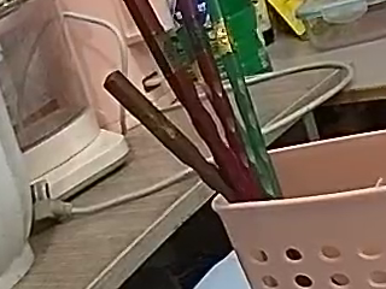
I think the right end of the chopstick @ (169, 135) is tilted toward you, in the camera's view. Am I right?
no
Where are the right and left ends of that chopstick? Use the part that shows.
(232, 196) and (108, 74)
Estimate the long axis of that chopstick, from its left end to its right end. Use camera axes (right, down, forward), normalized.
[0.68, 0.65, 0.35]
